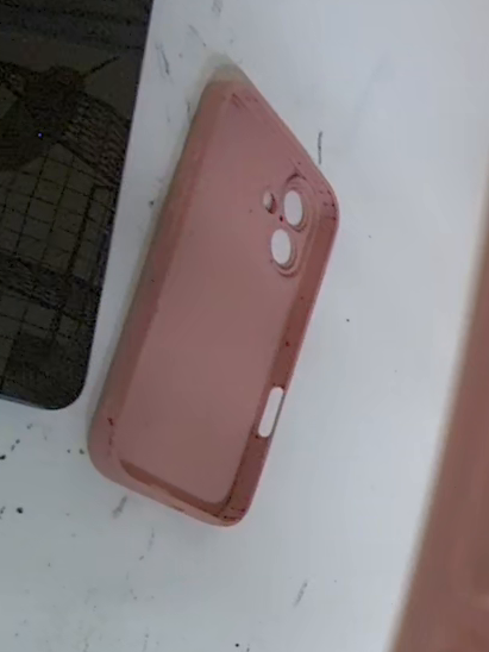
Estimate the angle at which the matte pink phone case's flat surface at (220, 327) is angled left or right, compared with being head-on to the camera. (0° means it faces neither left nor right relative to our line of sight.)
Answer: right by 50 deg
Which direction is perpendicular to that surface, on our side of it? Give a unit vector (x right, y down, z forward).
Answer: [0.78, 0.08, -0.62]
